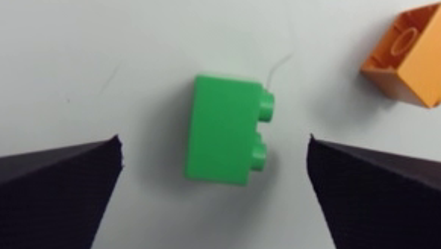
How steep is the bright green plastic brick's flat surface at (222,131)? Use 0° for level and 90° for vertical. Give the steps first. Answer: Normal (right, down, forward): [0.01, 0.17, -0.98]
Up: [-0.03, 0.19, -0.98]
Result: 2 degrees
